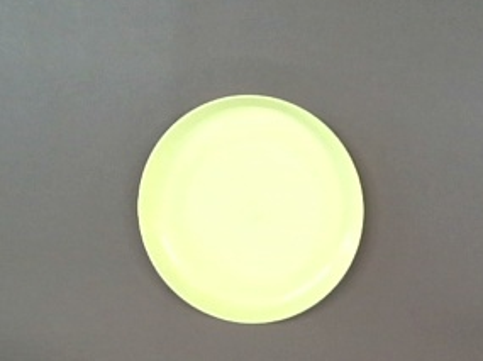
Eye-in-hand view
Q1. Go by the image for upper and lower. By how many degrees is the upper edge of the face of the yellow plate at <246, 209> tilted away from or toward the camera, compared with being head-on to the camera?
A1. 6° toward the camera

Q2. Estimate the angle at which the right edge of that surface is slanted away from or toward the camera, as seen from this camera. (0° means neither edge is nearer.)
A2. 6° toward the camera

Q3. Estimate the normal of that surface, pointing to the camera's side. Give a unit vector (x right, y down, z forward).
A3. x=-0.11, y=0.06, z=-0.99

